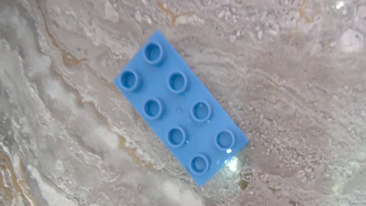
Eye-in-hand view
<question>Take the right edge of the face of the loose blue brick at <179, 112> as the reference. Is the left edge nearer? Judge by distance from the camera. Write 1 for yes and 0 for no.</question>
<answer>0</answer>
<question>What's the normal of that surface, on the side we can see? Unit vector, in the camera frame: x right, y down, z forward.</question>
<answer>[-0.28, -0.12, -0.95]</answer>
